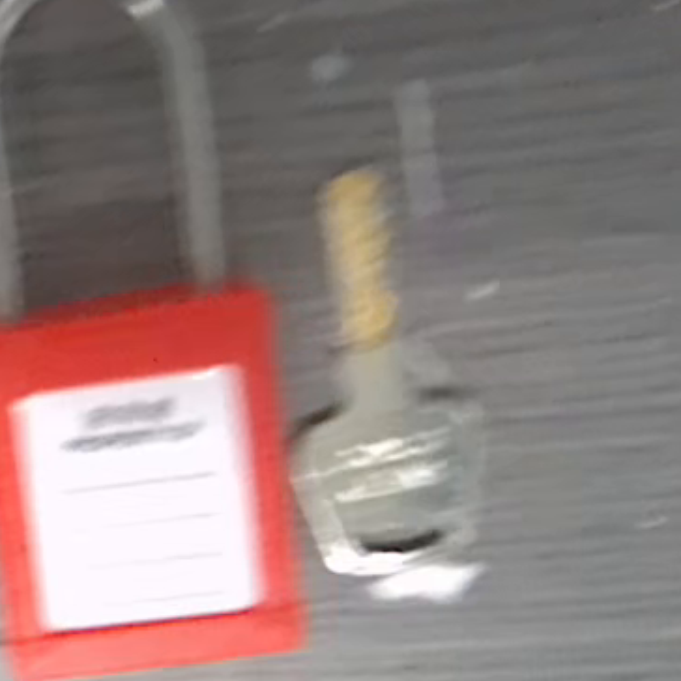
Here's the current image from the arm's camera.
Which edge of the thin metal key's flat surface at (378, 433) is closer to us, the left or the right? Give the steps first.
Normal (right, down, forward): (0.22, 0.15, -0.96)
Result: left

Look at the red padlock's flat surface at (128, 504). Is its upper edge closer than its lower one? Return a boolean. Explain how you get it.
Normal (right, down, forward): (0.23, 0.17, -0.96)
Result: true

